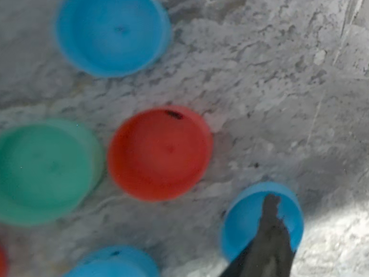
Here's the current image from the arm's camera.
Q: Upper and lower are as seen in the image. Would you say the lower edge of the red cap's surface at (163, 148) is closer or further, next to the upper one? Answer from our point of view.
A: Further
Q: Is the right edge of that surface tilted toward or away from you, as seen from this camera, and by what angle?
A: Toward by 20 deg
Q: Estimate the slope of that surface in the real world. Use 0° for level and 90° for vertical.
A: 3 deg
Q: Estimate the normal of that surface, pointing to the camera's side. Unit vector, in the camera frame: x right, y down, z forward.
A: (-0.29, 0.23, -0.93)
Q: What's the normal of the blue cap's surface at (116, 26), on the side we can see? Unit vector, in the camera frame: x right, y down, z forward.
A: (-0.20, 0.29, -0.93)
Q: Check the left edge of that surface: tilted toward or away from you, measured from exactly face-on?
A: Away
